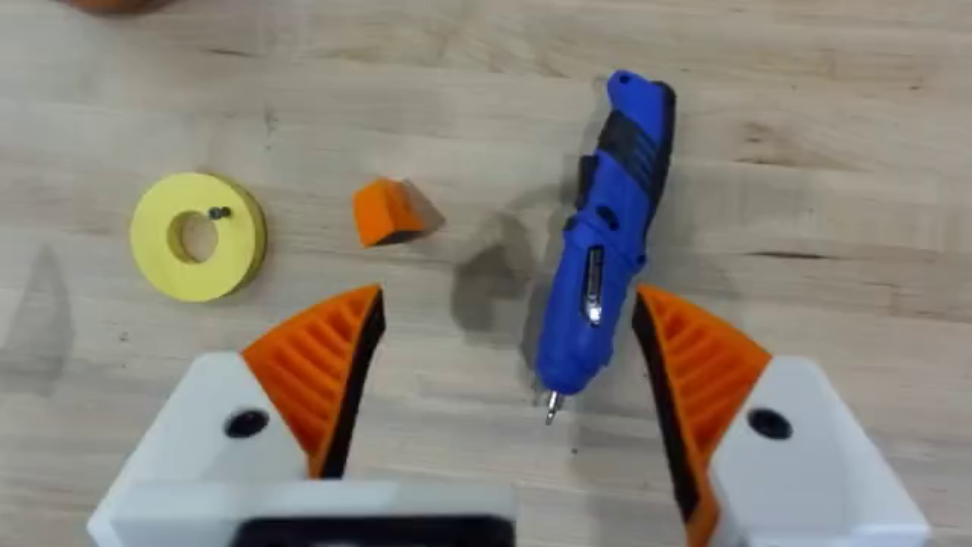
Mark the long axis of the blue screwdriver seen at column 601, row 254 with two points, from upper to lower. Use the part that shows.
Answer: column 656, row 77 and column 547, row 423
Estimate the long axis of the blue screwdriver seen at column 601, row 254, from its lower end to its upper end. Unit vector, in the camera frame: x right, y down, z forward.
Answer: (0.29, -0.95, -0.07)
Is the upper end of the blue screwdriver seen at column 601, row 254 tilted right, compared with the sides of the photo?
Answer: Yes
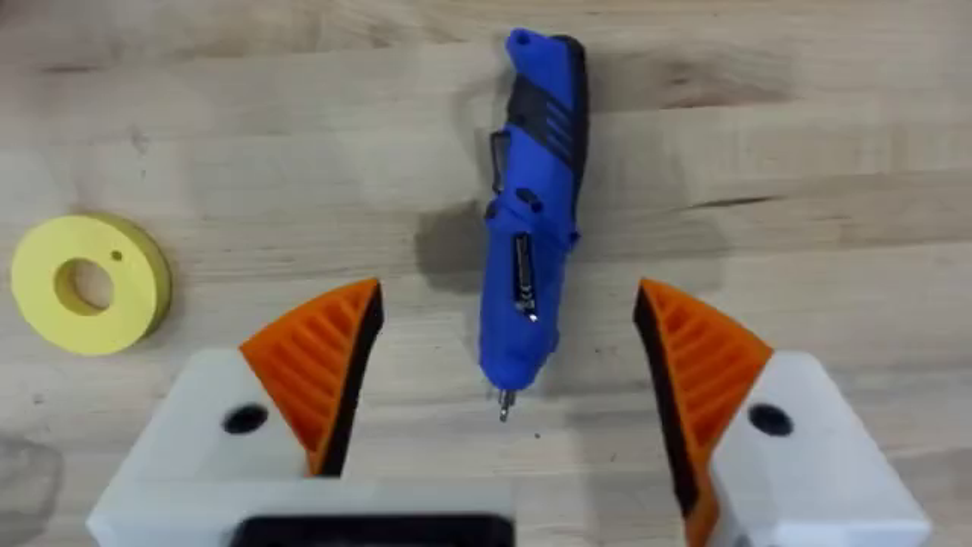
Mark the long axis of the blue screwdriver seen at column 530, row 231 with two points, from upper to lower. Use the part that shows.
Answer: column 554, row 32 and column 506, row 420
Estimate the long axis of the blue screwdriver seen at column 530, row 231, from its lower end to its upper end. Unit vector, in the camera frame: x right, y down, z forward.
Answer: (0.11, -0.98, -0.17)
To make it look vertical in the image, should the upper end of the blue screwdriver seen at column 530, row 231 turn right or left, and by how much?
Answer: Turn it 7° left
